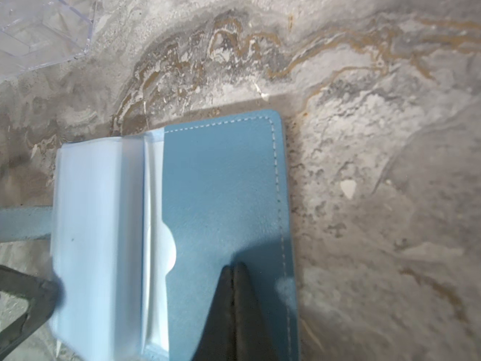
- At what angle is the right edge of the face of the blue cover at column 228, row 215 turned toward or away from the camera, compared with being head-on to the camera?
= toward by 27 degrees
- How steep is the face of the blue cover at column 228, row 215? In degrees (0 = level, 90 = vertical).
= 5 degrees
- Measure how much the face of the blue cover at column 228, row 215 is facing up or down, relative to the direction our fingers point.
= up by 33 degrees
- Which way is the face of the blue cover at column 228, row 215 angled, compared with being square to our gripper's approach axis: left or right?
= left
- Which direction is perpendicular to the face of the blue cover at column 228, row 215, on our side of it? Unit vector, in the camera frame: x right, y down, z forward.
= [-0.40, 0.05, -0.92]
